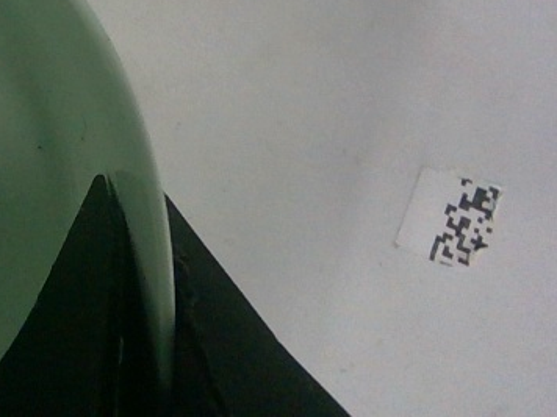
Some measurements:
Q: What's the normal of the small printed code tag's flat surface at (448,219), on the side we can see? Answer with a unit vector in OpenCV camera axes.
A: x=0.37, y=0.13, z=-0.92
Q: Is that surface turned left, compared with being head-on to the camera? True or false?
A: false
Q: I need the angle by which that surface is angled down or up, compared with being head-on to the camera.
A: 8° down
